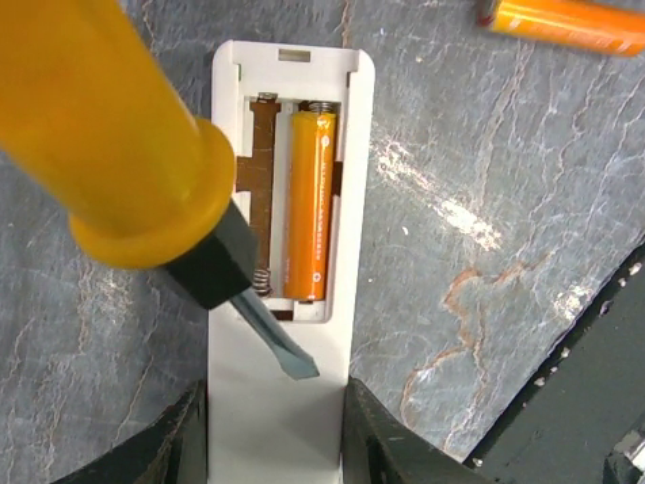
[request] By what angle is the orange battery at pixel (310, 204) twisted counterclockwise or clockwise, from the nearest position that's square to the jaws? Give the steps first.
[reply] Ends: upper (316, 101); lower (304, 300)
Axis, lower to upper (right, down, forward): (0.06, -0.99, -0.09)
Fingers: (-0.06, -0.65, 0.76)
Result: 4° clockwise
